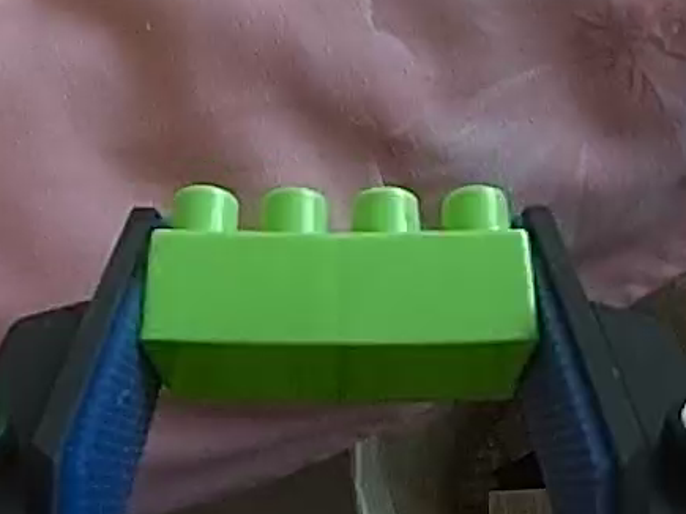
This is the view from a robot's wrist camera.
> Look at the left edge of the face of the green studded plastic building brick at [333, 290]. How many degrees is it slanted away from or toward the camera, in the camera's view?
0 deg
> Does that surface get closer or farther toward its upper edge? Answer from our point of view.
Farther
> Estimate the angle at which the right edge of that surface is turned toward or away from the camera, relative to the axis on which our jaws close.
0 deg
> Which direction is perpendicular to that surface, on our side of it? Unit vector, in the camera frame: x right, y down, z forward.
(0.01, -0.44, -0.90)
